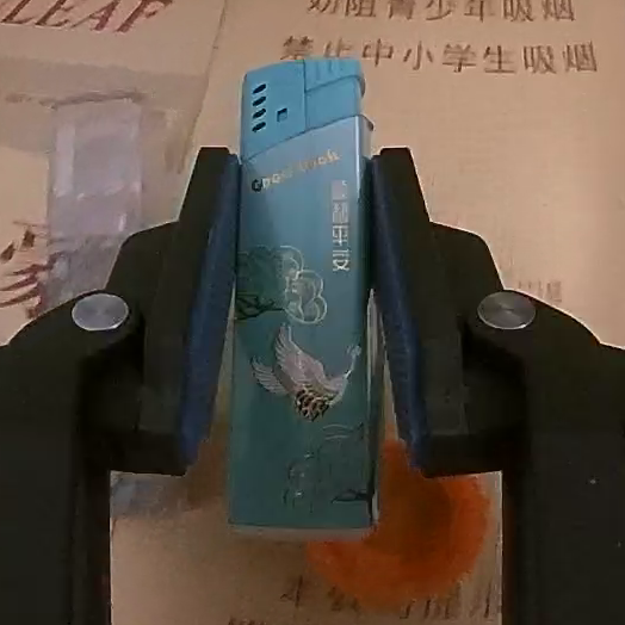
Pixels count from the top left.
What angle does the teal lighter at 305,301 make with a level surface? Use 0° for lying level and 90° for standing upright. 7°.
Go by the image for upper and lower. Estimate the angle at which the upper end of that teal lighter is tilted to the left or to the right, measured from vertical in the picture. 0°.
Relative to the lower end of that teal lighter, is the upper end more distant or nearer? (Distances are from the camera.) More distant.
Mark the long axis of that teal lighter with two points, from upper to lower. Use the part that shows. 306,58 and 304,539
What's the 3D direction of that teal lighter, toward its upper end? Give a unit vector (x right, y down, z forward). (0.00, -0.99, 0.13)
